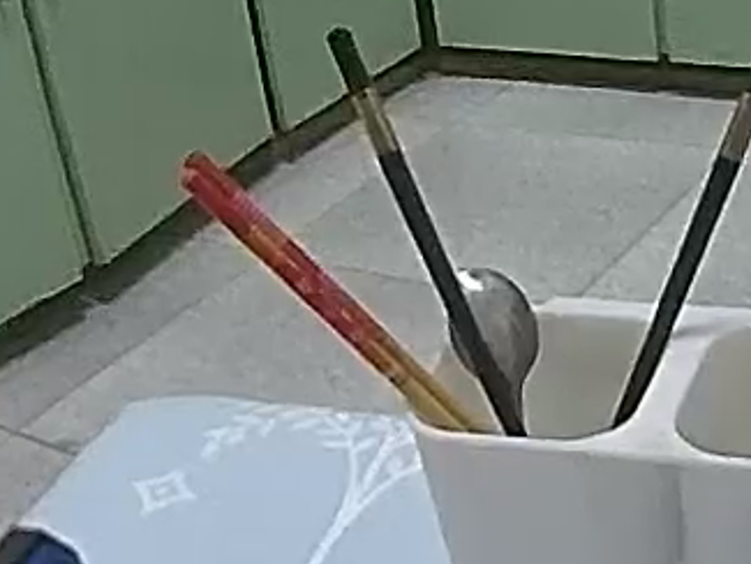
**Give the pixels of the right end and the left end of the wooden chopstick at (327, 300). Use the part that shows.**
(473, 437) and (185, 158)

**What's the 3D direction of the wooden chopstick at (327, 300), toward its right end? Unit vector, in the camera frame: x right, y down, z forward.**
[0.64, 0.64, 0.42]

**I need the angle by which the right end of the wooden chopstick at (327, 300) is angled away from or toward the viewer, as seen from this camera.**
Away by 25 degrees

